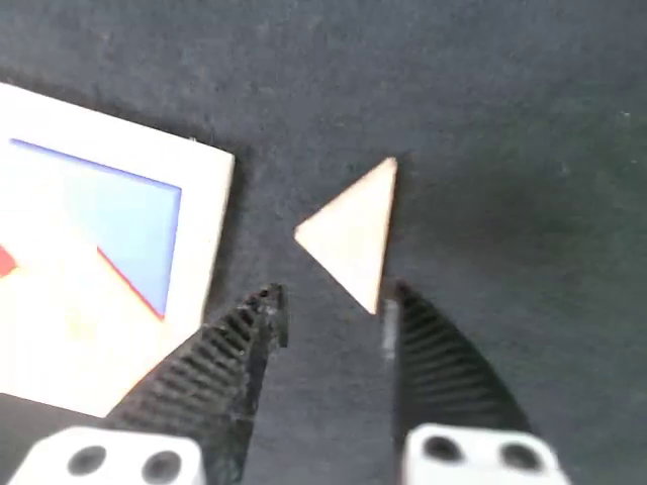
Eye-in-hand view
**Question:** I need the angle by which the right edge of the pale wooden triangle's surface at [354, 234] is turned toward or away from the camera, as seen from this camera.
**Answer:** 1 deg toward

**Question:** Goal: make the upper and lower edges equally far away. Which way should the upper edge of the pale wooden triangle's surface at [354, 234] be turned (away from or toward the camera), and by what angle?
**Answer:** turn it 31 deg away from the camera

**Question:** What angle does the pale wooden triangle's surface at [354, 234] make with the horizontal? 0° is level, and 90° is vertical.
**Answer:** 1 deg

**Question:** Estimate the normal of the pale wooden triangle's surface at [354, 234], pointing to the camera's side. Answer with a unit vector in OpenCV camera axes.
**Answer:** x=-0.07, y=0.53, z=-0.85

